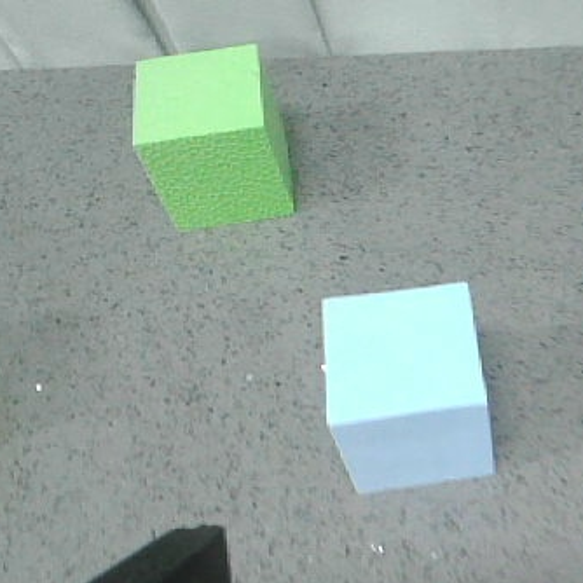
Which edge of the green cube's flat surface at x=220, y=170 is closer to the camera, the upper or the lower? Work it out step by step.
Normal (right, down, forward): [0.06, 0.77, -0.64]
Result: upper
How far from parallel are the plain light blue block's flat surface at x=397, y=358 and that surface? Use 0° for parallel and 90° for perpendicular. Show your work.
Normal (right, down, forward): [-0.22, -0.61, -0.76]
Other normal: [0.06, 0.77, -0.64]
Result: 90 deg
